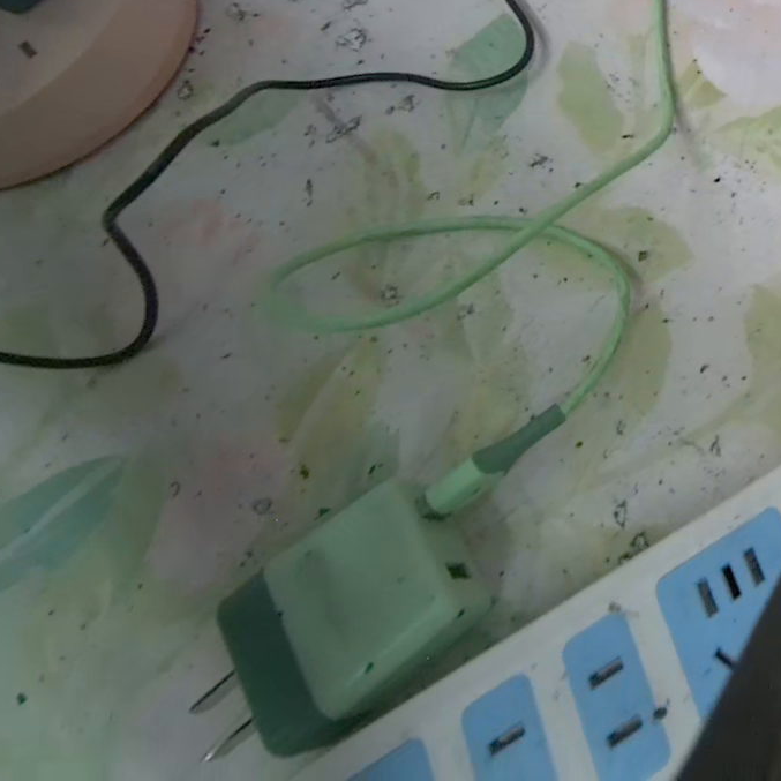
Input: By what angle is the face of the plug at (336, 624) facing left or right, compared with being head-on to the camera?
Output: Left by 31 degrees.
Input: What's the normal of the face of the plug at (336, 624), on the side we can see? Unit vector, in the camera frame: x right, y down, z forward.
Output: (-0.50, -0.20, -0.84)
